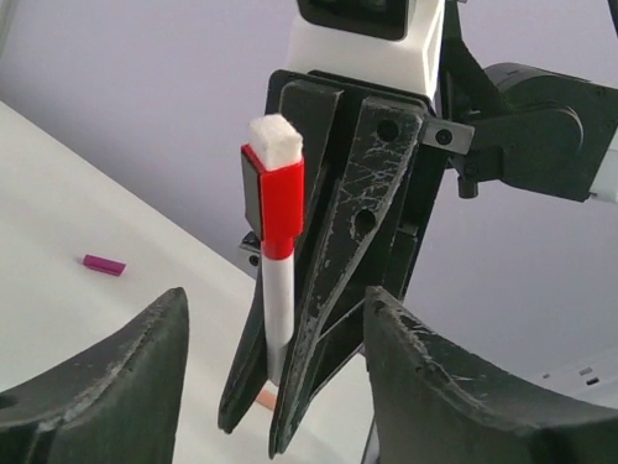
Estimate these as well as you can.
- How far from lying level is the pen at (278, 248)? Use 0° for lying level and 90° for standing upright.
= 55 deg
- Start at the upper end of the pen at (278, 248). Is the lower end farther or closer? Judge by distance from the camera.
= Farther
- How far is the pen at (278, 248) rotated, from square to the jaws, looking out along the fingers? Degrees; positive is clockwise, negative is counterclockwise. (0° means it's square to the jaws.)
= 0
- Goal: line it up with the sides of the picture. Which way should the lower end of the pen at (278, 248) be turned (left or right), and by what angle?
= Turn it 1 deg left
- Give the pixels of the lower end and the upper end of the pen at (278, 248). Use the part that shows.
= (280, 384) and (275, 114)
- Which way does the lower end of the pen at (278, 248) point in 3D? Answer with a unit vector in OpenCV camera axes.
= (-0.03, 0.71, 0.70)
